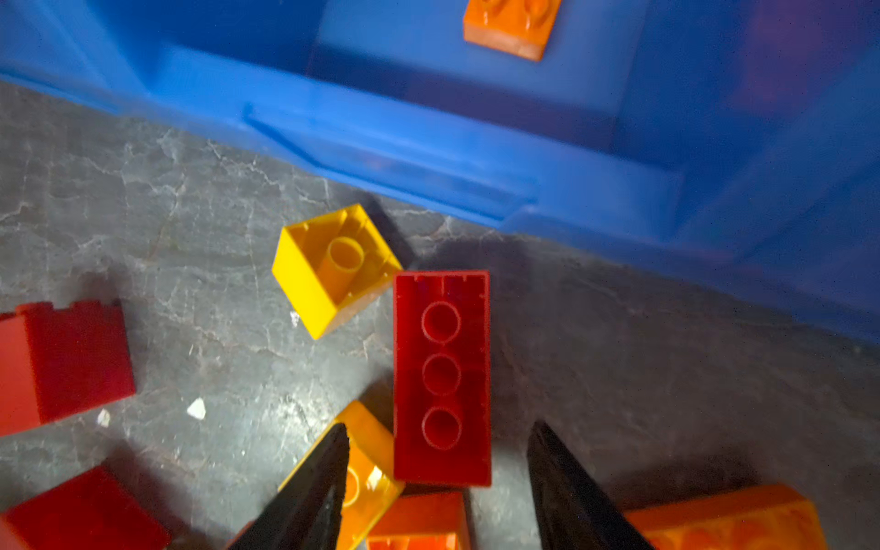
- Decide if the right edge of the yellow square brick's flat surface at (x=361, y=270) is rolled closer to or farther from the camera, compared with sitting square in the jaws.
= farther from the camera
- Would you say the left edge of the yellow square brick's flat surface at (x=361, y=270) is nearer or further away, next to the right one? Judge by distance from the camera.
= nearer
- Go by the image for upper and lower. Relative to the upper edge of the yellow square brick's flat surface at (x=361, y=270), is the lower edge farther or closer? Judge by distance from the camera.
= closer
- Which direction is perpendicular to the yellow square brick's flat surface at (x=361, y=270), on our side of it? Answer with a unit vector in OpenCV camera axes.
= (0.51, -0.47, -0.72)
